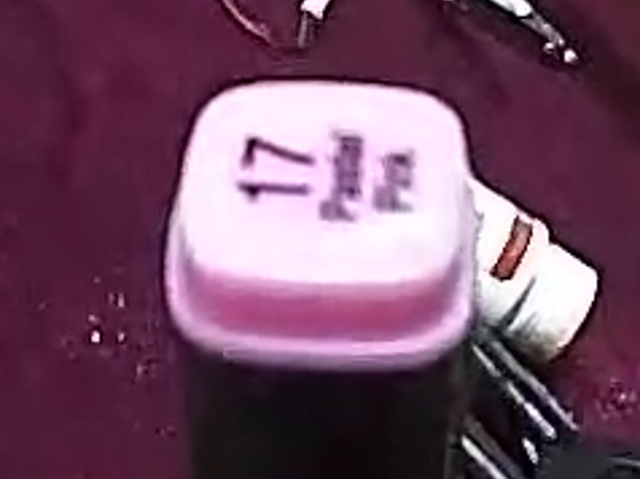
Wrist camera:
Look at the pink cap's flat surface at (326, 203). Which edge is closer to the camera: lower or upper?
the lower edge
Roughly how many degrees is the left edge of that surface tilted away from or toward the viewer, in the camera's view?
2° toward the viewer
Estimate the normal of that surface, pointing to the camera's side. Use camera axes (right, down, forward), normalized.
(0.02, -0.67, -0.74)
